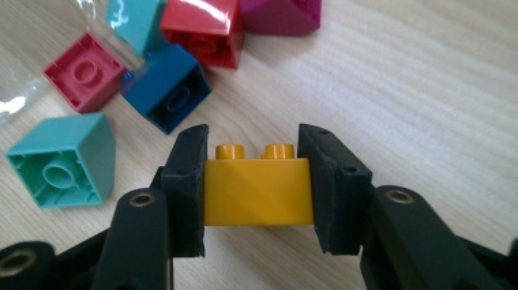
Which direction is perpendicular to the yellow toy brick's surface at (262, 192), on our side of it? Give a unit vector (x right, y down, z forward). (0.08, -0.08, -0.99)
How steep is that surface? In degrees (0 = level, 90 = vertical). 9°
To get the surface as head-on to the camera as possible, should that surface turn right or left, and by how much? Turn it left by 5°
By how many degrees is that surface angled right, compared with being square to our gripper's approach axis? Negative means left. -2
